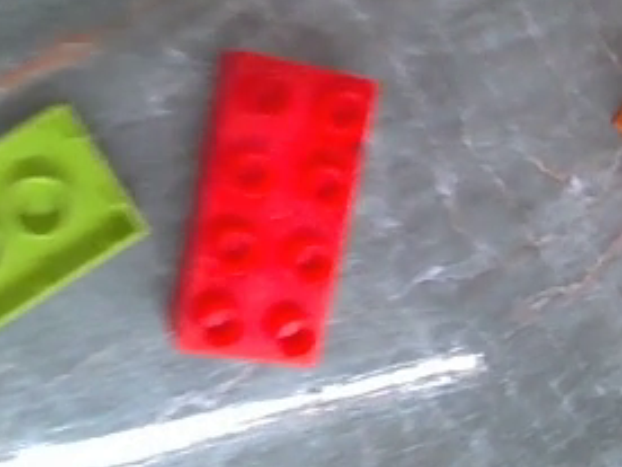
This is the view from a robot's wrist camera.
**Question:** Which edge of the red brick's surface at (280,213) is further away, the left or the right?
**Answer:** the right edge

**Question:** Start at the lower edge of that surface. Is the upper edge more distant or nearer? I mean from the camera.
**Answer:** nearer

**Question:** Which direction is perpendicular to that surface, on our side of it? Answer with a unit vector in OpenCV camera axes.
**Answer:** x=0.22, y=0.19, z=-0.96

